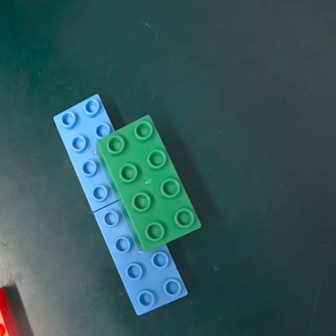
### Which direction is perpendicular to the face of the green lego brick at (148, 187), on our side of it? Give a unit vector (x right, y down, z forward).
(0.33, -0.22, -0.92)

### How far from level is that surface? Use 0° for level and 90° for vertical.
5 degrees

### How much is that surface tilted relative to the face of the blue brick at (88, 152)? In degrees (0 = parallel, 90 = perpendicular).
6 degrees

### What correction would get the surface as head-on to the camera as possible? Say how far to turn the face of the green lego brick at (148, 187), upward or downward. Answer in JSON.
{"turn": "down", "degrees": 10}

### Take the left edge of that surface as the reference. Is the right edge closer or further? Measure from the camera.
further

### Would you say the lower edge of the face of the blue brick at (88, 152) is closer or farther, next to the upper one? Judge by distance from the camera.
closer

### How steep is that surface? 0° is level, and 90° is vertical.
2 degrees

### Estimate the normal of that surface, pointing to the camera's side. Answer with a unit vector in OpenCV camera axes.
(0.23, -0.24, -0.94)

